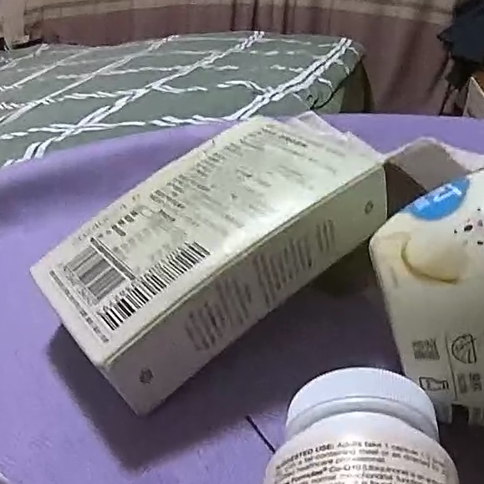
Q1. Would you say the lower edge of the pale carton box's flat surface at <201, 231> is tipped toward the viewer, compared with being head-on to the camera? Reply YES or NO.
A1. YES

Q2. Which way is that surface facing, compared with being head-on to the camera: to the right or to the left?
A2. Left.

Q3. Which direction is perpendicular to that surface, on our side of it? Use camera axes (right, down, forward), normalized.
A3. x=-0.27, y=-0.70, z=-0.66

